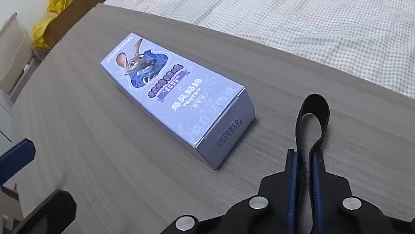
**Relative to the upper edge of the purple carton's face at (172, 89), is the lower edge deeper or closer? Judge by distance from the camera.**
closer

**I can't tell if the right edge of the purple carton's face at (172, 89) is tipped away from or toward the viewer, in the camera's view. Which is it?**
toward

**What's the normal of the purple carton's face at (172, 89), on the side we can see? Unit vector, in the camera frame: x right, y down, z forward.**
[-0.37, -0.52, -0.77]

